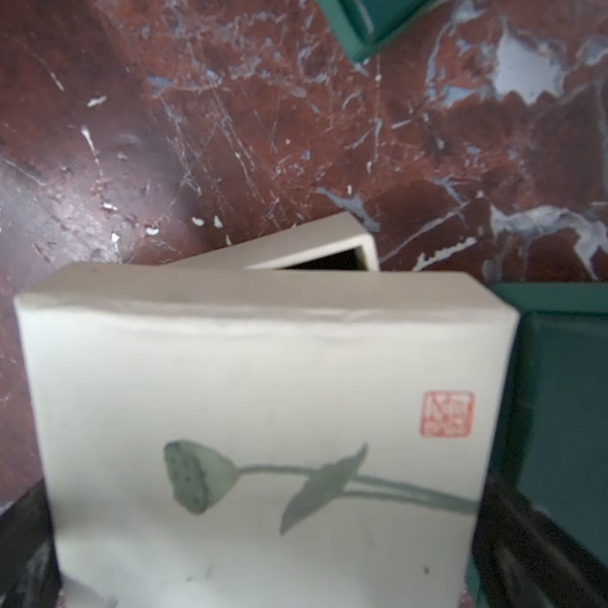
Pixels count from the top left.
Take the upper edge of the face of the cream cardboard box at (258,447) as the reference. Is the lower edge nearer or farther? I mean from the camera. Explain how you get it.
Normal (right, down, forward): (0.04, 0.35, -0.94)
Result: Farther.
